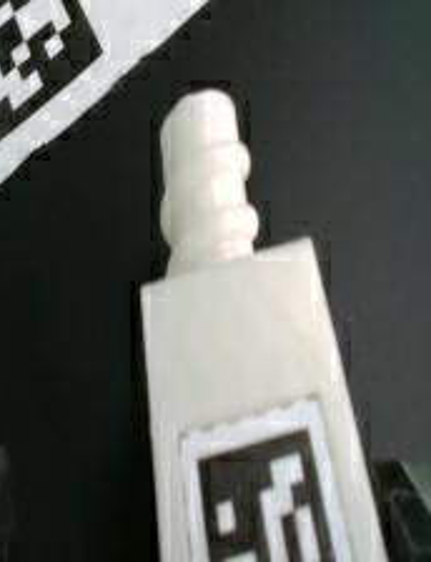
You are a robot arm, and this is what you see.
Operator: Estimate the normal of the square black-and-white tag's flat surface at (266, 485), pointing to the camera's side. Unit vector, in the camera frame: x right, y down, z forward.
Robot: x=0.03, y=-0.49, z=-0.87
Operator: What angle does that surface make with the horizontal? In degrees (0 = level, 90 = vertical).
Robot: 2°
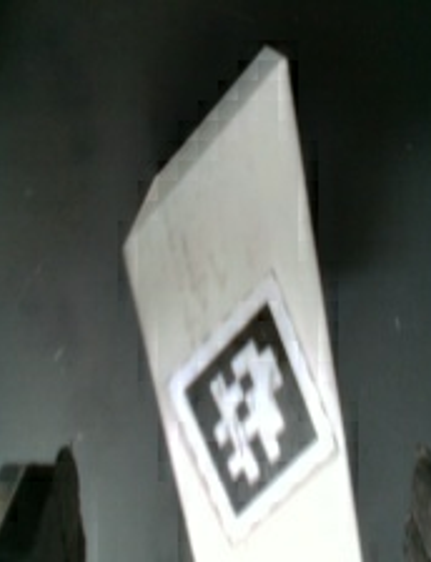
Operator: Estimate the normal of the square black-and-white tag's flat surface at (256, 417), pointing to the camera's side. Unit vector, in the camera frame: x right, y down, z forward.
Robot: x=-0.04, y=0.31, z=-0.95
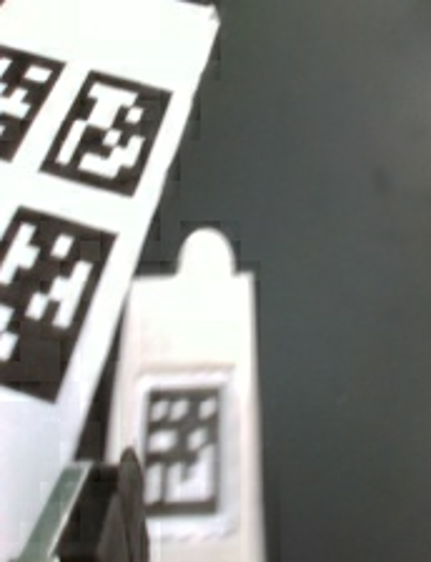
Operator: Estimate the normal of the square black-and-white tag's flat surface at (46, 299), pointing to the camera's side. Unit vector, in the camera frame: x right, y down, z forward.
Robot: x=-0.12, y=-0.65, z=-0.75
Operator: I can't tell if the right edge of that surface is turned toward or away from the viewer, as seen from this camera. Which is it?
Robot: toward the viewer
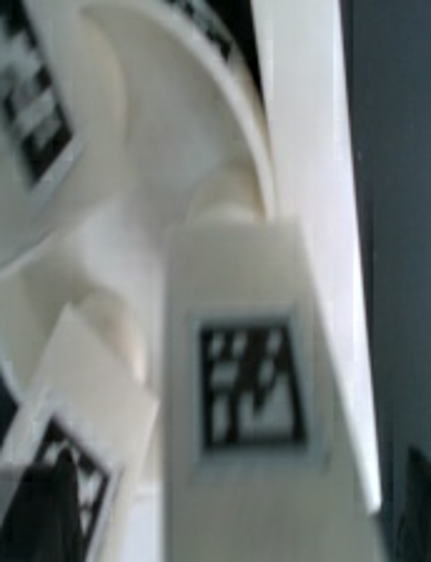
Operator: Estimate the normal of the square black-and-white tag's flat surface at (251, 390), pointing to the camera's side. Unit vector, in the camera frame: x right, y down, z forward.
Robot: x=-0.06, y=-0.76, z=-0.65
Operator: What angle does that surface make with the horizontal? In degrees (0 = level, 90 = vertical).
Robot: 77°
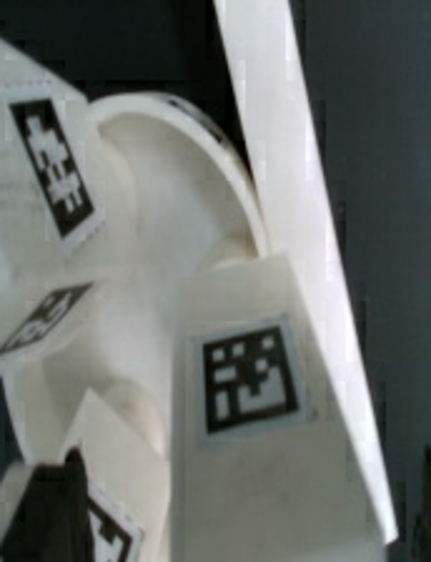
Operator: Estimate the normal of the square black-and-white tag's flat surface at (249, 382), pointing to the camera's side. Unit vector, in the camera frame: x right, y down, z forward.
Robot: x=-0.14, y=-0.87, z=-0.47
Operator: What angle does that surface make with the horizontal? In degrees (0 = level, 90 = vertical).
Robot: 78°
